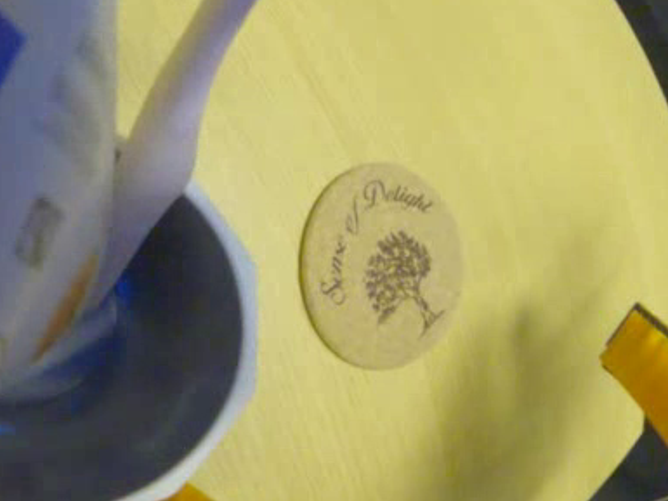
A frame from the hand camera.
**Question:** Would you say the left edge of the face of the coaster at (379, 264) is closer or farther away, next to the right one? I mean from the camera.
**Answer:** closer

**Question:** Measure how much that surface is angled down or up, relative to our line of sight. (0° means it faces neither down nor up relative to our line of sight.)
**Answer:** 4 degrees up

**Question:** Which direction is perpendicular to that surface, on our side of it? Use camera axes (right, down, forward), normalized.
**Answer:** (0.57, -0.08, -0.82)

